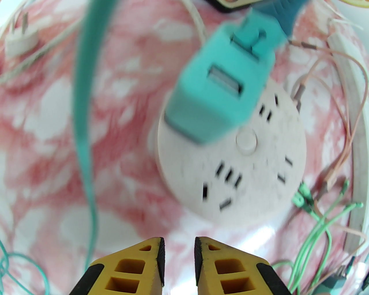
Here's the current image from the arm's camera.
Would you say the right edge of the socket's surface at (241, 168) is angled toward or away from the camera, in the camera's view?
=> away
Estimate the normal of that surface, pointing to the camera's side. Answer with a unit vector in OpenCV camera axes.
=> [0.17, -0.13, -0.98]
